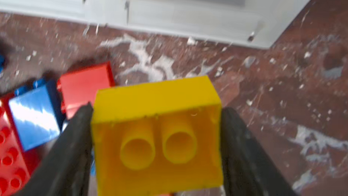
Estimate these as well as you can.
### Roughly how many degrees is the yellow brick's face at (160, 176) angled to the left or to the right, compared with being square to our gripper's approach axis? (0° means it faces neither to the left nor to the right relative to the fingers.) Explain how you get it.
Normal (right, down, forward): [0.15, 0.41, -0.90]
Fingers: [-0.07, -0.78, 0.62]
Result: Right by 4 deg

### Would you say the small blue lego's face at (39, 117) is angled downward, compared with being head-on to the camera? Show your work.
Normal (right, down, forward): [0.09, 0.35, -0.93]
Result: Yes

